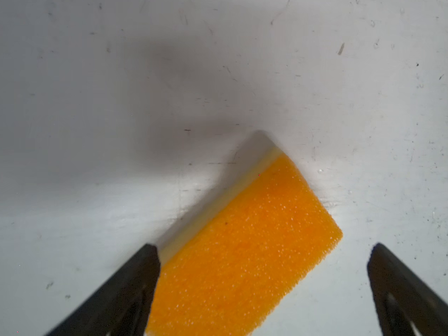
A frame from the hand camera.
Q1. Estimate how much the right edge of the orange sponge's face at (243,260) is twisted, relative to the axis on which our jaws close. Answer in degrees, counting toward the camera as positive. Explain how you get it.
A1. Normal (right, down, forward): x=0.12, y=0.31, z=-0.94
Line between the fingertips: x=0.99, y=0.01, z=-0.14
Result: -15

